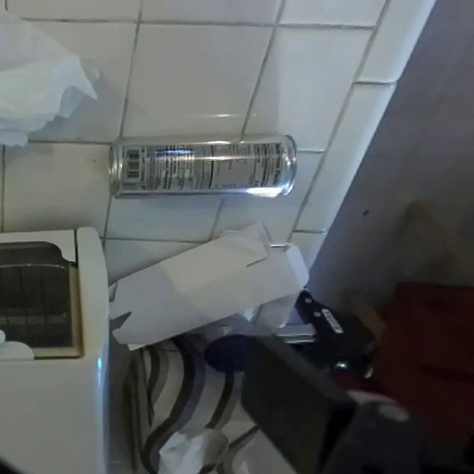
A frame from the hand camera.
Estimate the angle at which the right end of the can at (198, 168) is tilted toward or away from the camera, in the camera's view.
away from the camera by 20 degrees

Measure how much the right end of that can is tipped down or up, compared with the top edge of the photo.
up by 2 degrees

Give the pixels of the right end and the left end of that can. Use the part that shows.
(296, 164) and (110, 171)

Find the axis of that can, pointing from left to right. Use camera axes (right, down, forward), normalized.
x=0.92, y=-0.02, z=0.39

